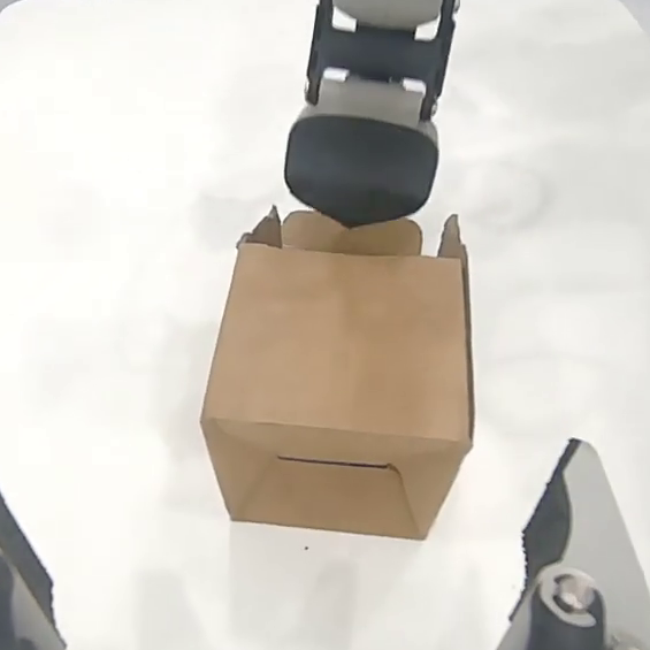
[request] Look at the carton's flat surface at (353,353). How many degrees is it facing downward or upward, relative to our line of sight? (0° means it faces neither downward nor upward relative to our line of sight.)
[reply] 38 deg upward.
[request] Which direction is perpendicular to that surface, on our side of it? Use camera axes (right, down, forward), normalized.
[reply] [0.04, -0.66, -0.75]
